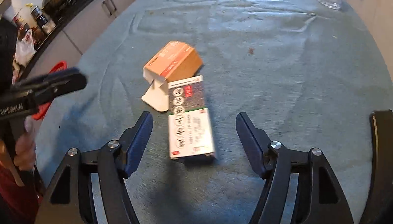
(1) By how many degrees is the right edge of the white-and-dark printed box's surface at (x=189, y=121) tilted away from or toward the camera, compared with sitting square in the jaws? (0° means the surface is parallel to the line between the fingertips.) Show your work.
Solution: Normal (right, down, forward): [-0.24, -0.43, -0.87]
Line between the fingertips: [1.00, 0.00, 0.02]
Result: Toward by 15 degrees
